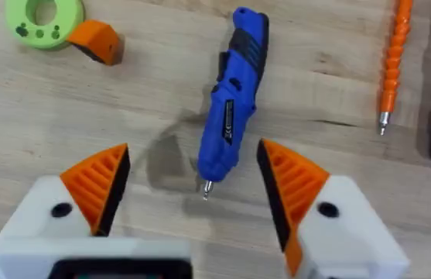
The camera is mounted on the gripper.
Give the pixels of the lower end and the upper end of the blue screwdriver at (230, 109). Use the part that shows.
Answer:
(204, 199) and (259, 10)
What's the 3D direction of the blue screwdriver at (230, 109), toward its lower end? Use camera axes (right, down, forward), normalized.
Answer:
[-0.28, 0.96, -0.03]
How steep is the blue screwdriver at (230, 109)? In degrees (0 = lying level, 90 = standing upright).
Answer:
3°.
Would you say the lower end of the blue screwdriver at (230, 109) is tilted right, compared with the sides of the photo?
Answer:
Nope.
